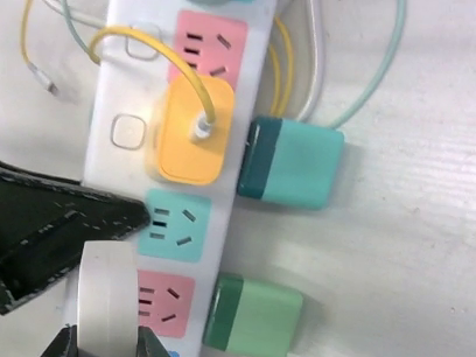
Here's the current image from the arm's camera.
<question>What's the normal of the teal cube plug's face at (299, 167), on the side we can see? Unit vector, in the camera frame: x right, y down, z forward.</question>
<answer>x=0.20, y=0.08, z=-0.98</answer>
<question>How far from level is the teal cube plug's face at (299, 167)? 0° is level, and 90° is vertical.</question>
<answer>35°</answer>
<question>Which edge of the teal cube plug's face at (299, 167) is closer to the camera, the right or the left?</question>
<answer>The left edge</answer>
